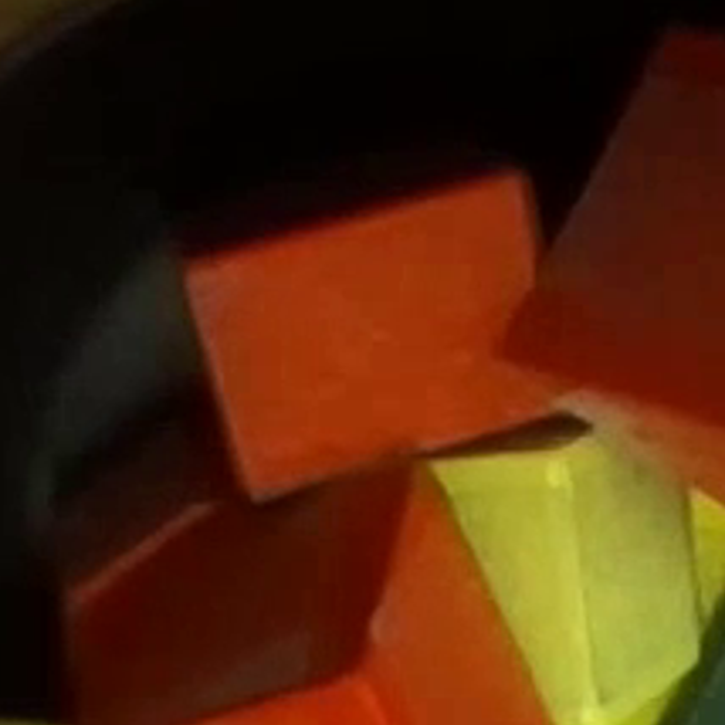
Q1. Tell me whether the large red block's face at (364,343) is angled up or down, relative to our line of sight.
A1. Down.

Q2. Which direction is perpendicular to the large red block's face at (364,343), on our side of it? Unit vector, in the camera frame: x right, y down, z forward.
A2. x=0.08, y=0.28, z=-0.96

